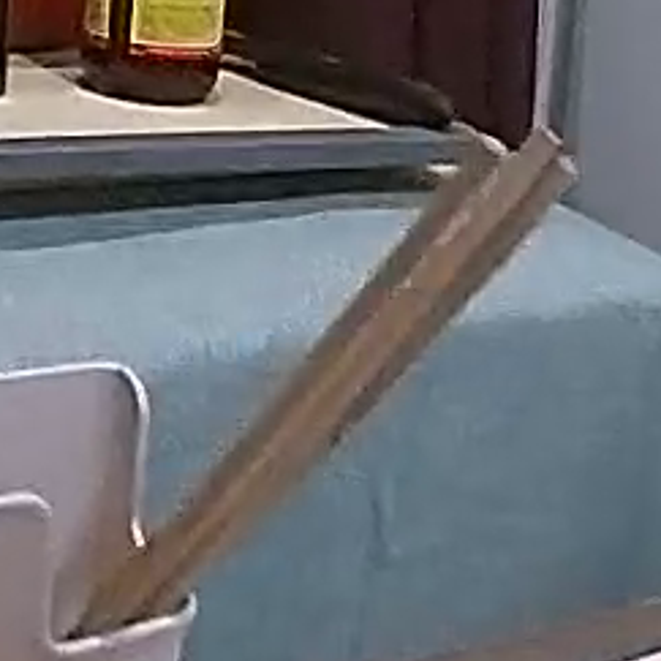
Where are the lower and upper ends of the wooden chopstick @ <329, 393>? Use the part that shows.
<92, 639> and <552, 136>
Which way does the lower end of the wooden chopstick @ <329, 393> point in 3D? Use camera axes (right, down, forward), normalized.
(-0.66, 0.71, 0.24)
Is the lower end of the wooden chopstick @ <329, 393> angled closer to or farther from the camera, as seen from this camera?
farther
